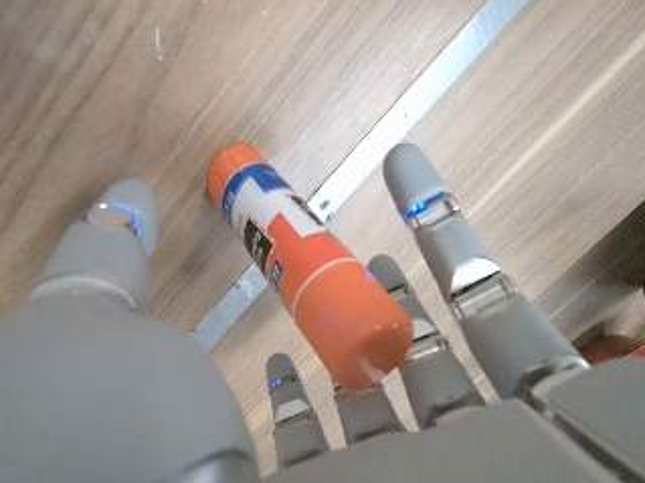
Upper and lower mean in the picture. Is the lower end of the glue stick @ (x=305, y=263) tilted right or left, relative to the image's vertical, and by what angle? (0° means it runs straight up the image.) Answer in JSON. {"direction": "right", "degrees": 37}
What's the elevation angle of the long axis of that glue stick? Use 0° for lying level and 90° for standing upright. 88°
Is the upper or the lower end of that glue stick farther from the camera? Upper
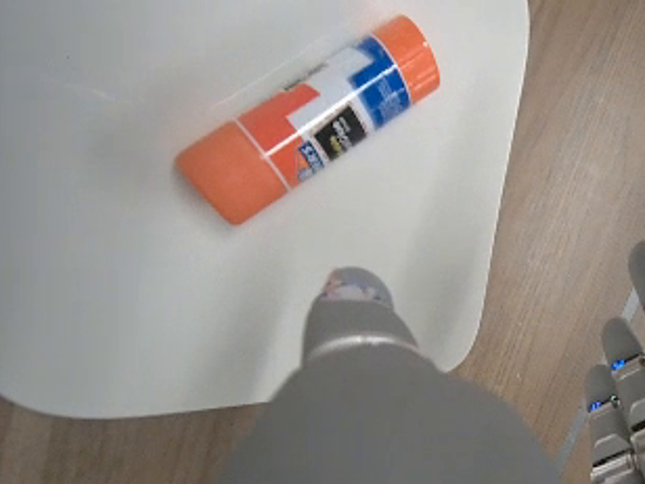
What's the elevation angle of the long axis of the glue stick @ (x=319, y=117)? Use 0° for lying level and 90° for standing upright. 2°
